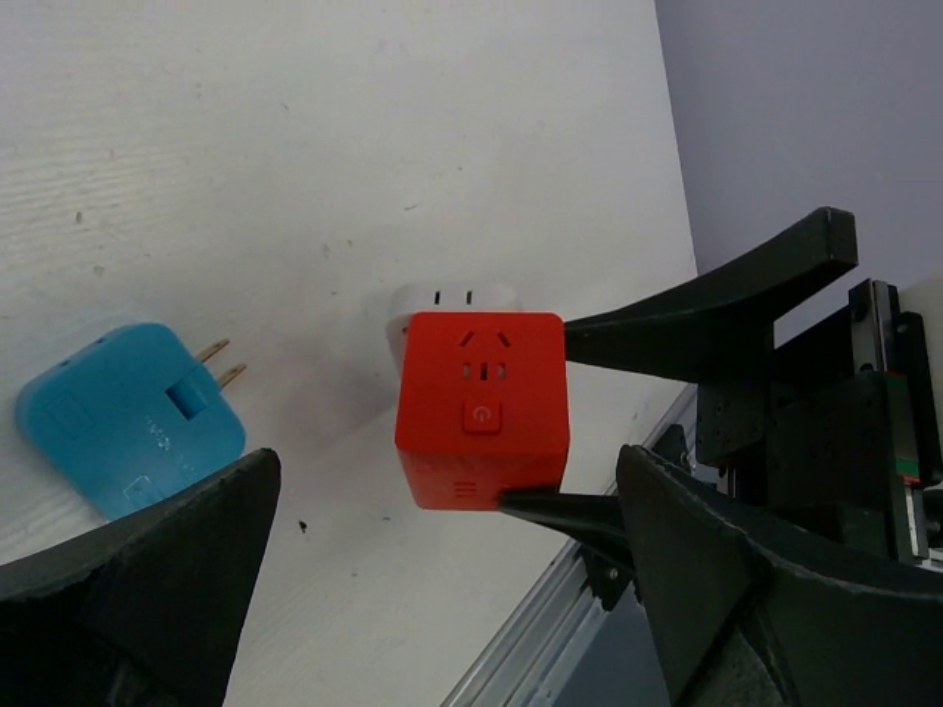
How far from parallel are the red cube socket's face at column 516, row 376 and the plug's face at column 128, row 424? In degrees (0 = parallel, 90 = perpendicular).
57°

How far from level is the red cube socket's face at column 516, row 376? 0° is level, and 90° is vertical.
58°

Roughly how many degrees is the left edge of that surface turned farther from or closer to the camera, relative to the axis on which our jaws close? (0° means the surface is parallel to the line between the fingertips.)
2° farther

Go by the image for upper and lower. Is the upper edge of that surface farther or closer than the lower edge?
farther

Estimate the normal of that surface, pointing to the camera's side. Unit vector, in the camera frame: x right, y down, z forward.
(-0.03, -0.55, -0.84)

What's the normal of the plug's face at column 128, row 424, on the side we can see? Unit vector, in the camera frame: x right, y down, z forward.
(0.75, -0.02, -0.66)

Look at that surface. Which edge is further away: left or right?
right

